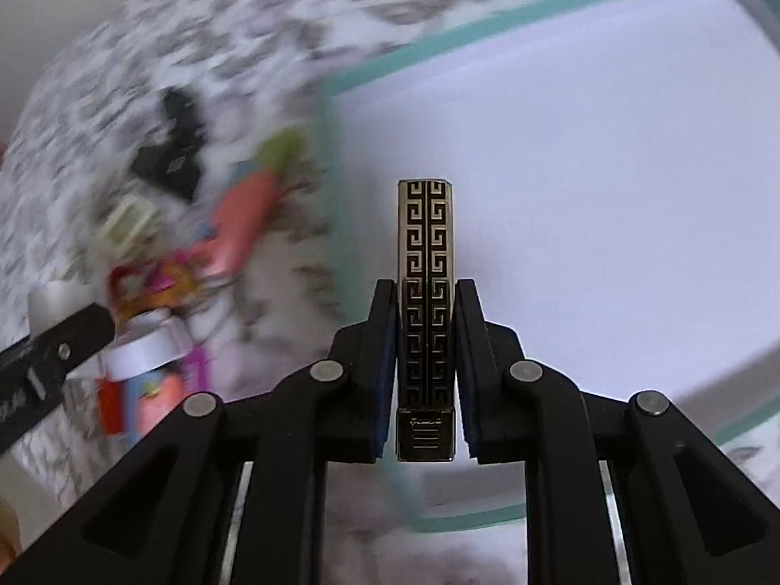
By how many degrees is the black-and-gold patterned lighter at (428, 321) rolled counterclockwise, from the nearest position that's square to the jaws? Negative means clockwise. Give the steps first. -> Ends: upper (428, 178); lower (427, 462)
Axis, lower to upper (right, down, forward): [0.02, -1.00, 0.08]
Fingers: [0.07, -0.50, 0.86]
Result: 0
